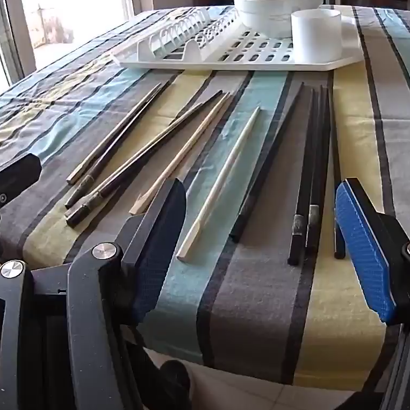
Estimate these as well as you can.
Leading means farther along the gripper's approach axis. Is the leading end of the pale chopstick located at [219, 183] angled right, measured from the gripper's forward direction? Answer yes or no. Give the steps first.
Ends: upper [258, 106]; lower [179, 259]
Axis, lower to upper (right, down, forward): x=0.37, y=-0.70, z=0.61
Fingers: x=0.14, y=-0.54, z=0.83
Result: Yes

